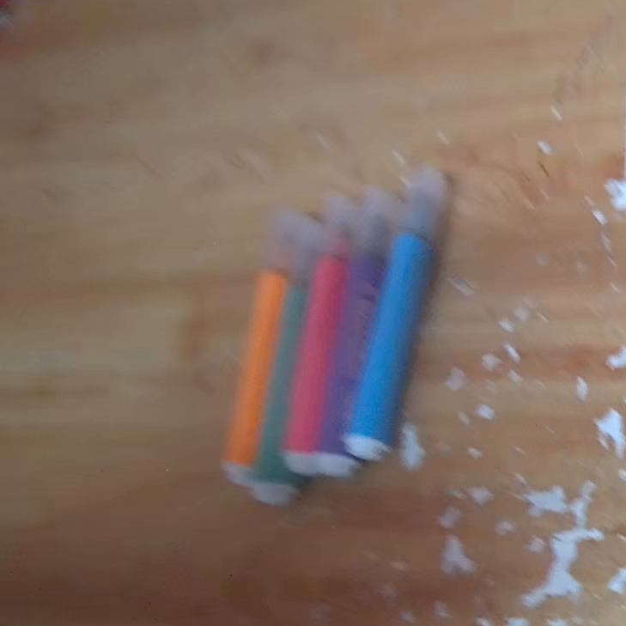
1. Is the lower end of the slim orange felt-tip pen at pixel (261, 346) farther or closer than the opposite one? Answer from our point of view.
closer
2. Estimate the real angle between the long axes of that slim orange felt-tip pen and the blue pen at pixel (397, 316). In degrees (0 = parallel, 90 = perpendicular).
9°
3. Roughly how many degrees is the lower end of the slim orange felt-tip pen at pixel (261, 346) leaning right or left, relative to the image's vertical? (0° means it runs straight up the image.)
left by 12°
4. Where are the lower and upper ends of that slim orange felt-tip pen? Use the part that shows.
(232, 482) and (290, 209)
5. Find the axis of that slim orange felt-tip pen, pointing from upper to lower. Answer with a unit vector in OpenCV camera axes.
[-0.19, 0.84, -0.51]
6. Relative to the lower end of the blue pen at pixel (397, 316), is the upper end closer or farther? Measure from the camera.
farther
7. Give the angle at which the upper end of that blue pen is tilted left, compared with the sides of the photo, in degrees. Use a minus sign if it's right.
-13
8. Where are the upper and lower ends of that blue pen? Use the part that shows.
(432, 168) and (364, 459)
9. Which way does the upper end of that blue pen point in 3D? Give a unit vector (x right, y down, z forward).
[0.27, -0.88, 0.38]
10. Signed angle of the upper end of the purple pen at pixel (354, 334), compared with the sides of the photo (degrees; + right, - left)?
12
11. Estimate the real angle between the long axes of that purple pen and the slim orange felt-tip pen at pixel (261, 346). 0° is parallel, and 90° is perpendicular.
4°
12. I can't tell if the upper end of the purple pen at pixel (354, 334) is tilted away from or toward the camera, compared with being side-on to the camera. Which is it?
away from the camera
